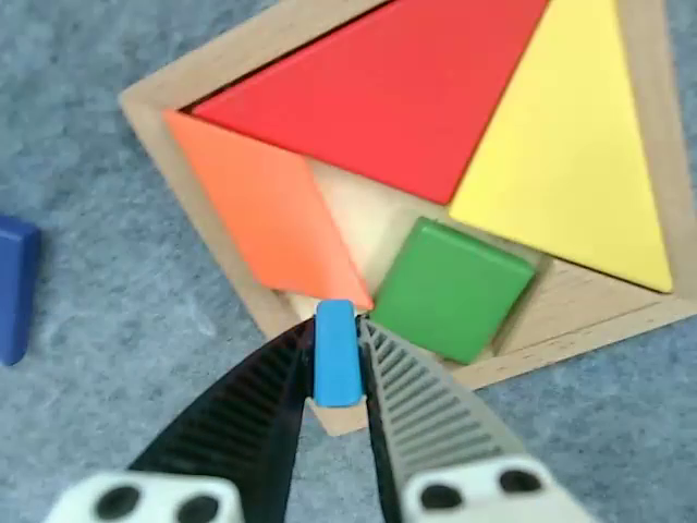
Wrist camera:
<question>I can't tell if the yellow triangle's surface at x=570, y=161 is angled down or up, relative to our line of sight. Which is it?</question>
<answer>down</answer>
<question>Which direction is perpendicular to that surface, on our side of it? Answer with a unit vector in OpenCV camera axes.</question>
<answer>[-0.02, 0.43, -0.90]</answer>
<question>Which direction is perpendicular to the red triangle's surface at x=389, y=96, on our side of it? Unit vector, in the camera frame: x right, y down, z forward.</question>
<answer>[-0.05, 0.42, -0.91]</answer>
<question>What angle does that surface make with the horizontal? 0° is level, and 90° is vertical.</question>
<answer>1 deg</answer>
